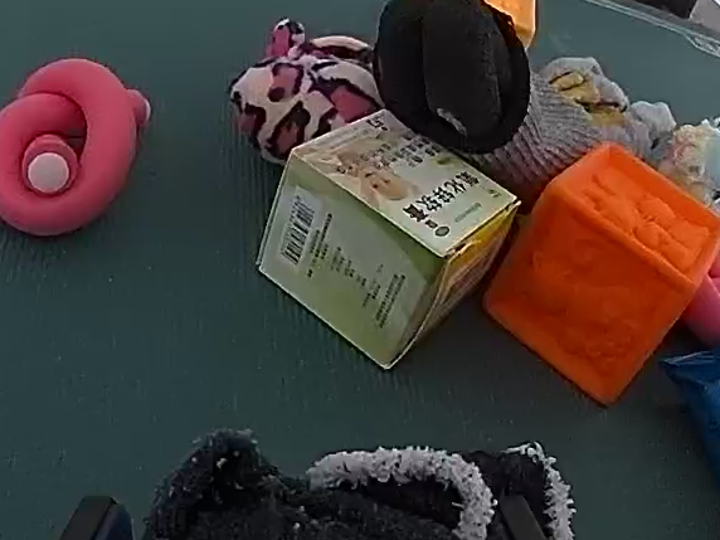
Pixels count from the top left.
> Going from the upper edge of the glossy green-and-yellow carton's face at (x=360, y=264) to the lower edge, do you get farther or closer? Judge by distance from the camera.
Farther.
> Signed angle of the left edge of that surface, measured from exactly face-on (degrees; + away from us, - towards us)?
38
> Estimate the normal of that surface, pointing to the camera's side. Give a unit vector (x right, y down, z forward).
[-0.57, 0.40, -0.72]
